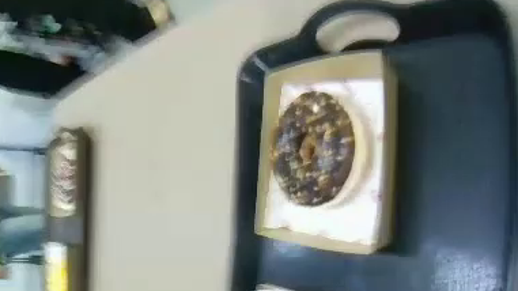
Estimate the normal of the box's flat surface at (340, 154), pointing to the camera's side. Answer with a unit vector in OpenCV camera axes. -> [-0.74, -0.14, -0.66]
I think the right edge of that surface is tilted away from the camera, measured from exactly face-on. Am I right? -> no
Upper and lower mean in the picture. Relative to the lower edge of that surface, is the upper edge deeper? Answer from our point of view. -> yes
